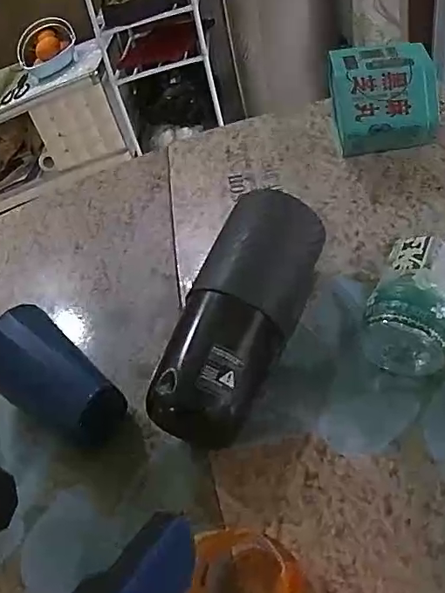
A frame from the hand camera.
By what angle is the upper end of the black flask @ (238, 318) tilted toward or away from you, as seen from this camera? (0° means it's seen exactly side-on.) 25° away.
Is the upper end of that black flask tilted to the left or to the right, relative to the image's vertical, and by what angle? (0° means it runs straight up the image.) 24° right.
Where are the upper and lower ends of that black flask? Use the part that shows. (296, 198) and (187, 441)
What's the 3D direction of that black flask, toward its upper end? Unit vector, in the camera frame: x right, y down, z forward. x=0.40, y=-0.82, z=0.42
